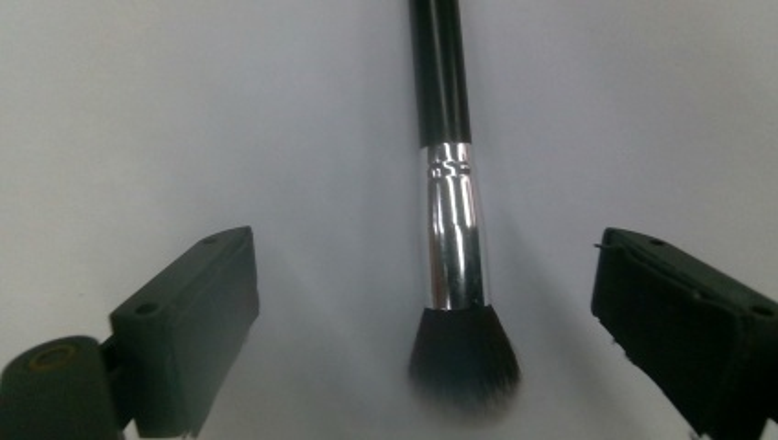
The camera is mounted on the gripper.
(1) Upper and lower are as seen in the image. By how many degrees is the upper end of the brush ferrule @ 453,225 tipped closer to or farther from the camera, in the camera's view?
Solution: 1° farther.
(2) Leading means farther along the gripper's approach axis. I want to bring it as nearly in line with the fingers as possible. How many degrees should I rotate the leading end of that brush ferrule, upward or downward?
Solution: Turn it 69° down.
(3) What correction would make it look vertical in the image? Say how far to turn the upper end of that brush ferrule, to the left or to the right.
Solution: Turn it 7° right.
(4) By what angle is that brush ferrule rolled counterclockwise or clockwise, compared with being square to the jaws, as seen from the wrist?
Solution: 7° CCW.
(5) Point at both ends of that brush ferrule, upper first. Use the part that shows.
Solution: 444,143 and 463,308
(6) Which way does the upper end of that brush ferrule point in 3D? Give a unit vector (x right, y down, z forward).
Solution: [-0.11, -0.99, 0.05]
